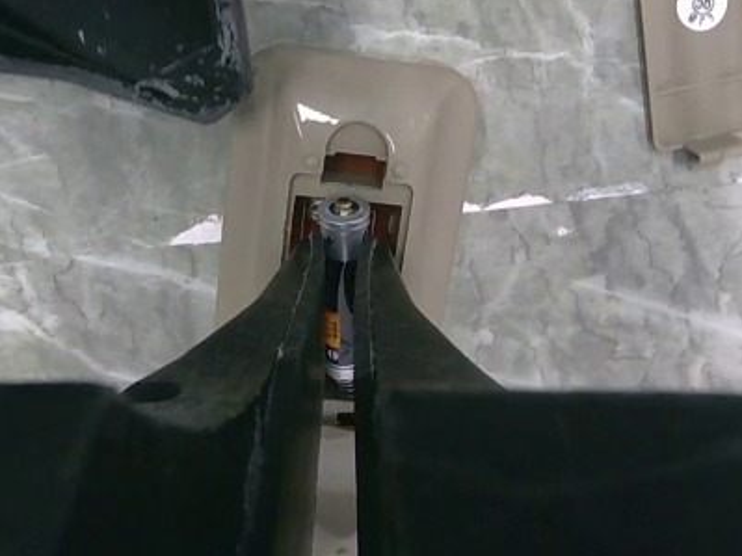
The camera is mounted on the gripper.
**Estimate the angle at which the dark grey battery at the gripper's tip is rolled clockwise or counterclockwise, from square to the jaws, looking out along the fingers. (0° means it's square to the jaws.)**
clockwise by 4 deg

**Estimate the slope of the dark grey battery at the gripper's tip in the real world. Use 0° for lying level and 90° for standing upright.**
6 deg

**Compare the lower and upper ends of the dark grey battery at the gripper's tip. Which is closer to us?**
the upper end

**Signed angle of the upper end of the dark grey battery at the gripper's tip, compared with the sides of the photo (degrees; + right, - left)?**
3

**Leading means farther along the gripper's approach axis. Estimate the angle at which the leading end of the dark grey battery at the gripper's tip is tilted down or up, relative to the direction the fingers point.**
up by 61 deg

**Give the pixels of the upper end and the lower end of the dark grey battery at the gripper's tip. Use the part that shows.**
[345, 198] and [336, 394]

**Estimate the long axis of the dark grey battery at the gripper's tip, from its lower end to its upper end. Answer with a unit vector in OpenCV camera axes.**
[0.05, -0.86, -0.50]

